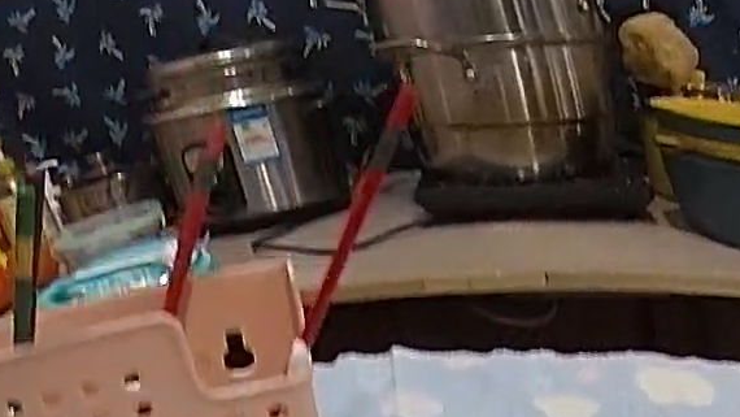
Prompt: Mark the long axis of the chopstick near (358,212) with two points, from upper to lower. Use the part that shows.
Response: (412,80) and (302,346)

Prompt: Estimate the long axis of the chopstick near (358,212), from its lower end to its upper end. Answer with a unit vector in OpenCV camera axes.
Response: [0.39, -0.92, -0.08]

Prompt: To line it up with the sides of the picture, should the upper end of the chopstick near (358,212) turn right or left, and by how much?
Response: Turn it 23° left

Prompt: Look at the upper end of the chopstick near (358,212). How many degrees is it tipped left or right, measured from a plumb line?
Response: 33° right

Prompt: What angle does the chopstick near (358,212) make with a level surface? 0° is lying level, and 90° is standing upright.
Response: 57°

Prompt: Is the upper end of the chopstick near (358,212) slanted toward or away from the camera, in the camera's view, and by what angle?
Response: 6° toward the camera

